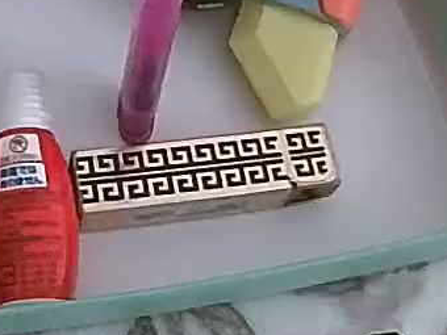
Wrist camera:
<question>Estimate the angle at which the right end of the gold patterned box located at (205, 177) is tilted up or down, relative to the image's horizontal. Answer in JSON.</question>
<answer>{"direction": "up", "degrees": 7}</answer>
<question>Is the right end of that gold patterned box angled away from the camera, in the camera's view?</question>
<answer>yes</answer>
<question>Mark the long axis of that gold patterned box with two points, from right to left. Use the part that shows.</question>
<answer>(337, 161) and (72, 192)</answer>
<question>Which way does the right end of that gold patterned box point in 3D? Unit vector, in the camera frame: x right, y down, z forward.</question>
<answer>x=0.96, y=-0.11, z=0.27</answer>
